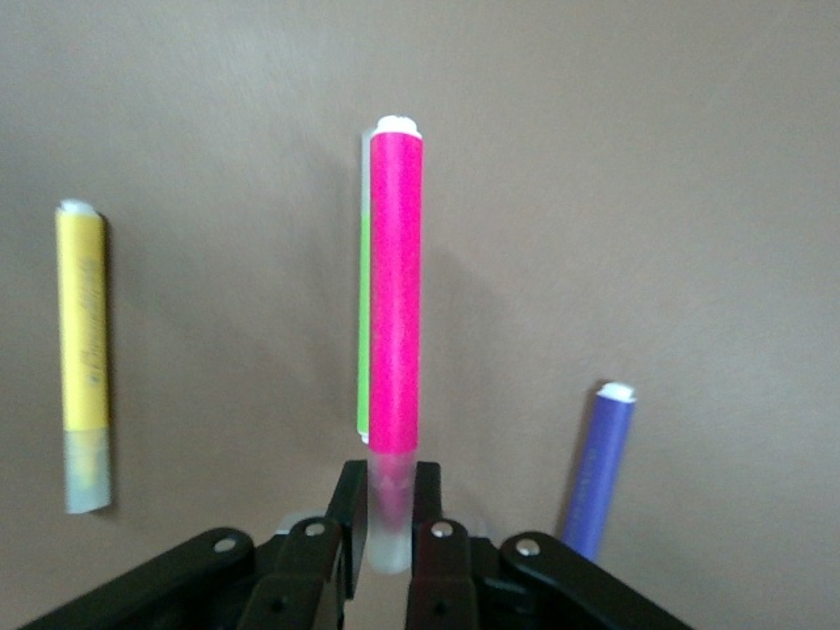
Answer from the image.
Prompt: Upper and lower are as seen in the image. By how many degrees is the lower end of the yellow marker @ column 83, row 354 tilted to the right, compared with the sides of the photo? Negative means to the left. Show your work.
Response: Ends: lower column 89, row 511; upper column 77, row 201
Result: 2

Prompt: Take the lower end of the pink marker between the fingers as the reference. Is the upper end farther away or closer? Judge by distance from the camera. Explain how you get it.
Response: Ends: upper column 396, row 116; lower column 390, row 572
Axis, lower to upper (right, down, forward): (0.02, -0.99, -0.12)
Result: Closer.

